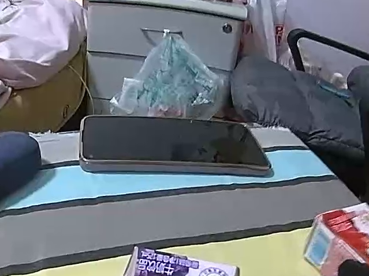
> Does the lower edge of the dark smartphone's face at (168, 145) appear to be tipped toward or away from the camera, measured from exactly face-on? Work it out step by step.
Normal (right, down, forward): [0.19, -0.83, -0.53]
Result: toward
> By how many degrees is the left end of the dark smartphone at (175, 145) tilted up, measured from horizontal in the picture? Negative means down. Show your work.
Ends: left (78, 141); right (271, 155)
Result: 4
